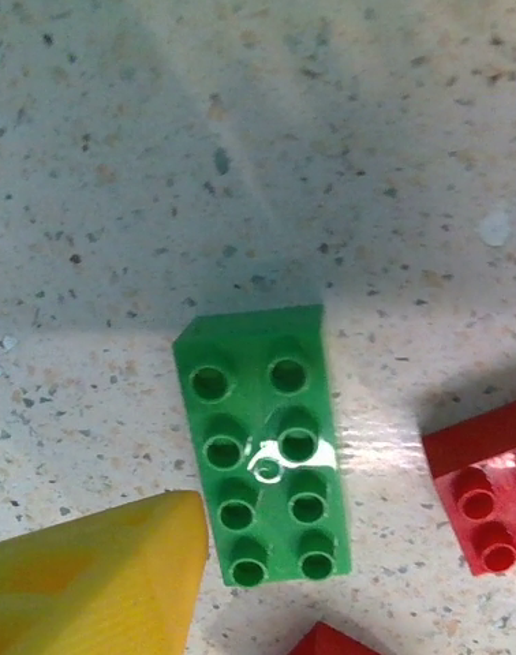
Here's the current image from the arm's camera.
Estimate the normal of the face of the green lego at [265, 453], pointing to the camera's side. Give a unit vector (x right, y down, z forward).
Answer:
[-0.14, 0.30, -0.94]
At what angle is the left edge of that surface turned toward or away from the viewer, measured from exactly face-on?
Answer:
Away by 8°
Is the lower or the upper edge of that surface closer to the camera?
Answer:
Upper
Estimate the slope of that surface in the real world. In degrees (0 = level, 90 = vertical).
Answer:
0°
